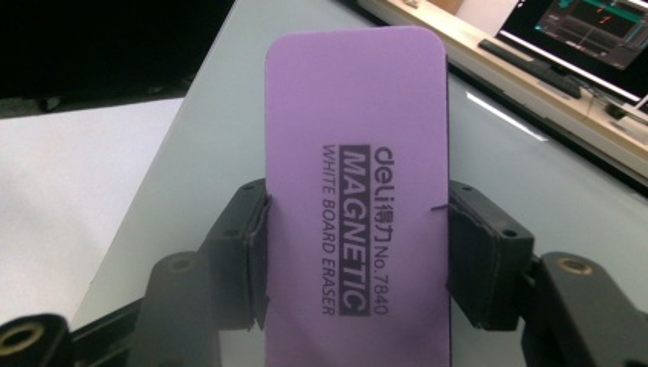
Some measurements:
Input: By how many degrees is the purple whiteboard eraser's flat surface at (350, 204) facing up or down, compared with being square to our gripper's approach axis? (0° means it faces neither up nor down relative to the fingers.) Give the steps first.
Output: Normal (right, down, forward): x=-0.11, y=0.01, z=-0.99
Fingers: x=-0.01, y=-0.30, z=0.96
Result: 17° up
